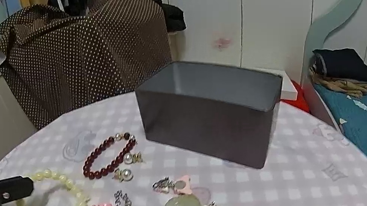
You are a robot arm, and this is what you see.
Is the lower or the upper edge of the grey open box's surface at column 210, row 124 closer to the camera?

upper

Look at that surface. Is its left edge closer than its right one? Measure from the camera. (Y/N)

N

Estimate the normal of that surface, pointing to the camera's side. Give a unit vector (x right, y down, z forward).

(-0.44, 0.46, -0.77)

